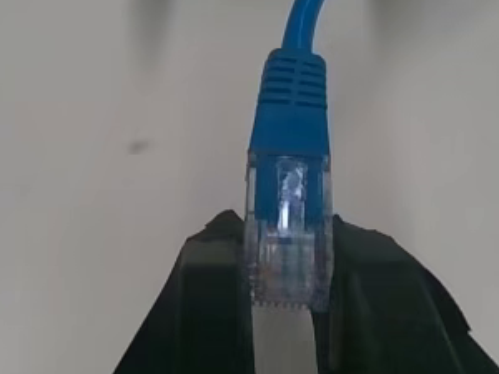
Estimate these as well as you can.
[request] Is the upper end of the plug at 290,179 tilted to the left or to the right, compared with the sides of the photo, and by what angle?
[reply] 3° right
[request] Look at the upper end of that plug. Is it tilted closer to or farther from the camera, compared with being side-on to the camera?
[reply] Farther
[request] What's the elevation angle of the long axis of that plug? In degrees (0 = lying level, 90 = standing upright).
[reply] 1°
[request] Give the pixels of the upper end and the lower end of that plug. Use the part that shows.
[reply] 295,49 and 284,308
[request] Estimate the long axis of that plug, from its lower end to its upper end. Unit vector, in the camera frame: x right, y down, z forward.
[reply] (0.07, -0.86, 0.51)
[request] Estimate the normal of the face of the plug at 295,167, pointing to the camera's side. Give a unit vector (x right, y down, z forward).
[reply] (0.08, -0.51, -0.86)
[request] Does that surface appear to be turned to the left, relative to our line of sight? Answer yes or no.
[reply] No
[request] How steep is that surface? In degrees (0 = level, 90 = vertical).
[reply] 15°
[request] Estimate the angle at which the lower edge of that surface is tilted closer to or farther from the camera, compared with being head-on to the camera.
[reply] 33° closer
